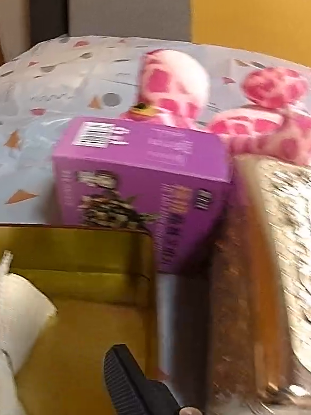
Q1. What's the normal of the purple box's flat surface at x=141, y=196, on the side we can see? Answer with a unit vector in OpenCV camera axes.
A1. x=-0.12, y=0.63, z=-0.76

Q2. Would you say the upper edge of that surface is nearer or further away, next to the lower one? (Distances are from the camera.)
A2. nearer

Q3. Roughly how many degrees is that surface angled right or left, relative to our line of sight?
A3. 11° left

